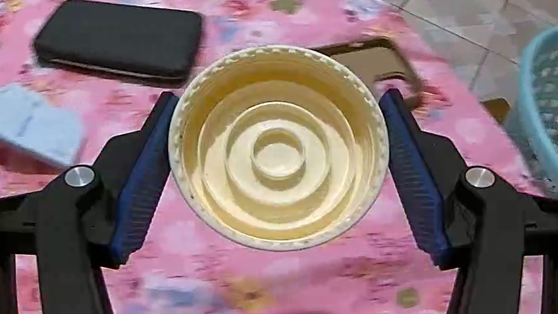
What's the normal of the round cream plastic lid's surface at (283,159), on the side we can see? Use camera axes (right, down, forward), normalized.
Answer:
(0.08, -0.20, -0.98)
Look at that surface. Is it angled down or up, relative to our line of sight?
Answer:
Up.
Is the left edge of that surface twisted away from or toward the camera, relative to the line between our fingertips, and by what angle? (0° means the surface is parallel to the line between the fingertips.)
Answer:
4 degrees toward the camera.
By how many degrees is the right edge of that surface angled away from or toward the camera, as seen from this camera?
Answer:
5 degrees away from the camera.
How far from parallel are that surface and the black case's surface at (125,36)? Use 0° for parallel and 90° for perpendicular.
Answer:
19 degrees.
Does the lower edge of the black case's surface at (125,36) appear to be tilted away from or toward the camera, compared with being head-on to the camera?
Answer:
Toward the camera.
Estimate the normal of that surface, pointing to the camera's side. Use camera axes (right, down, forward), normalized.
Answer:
(0.05, -0.51, -0.86)
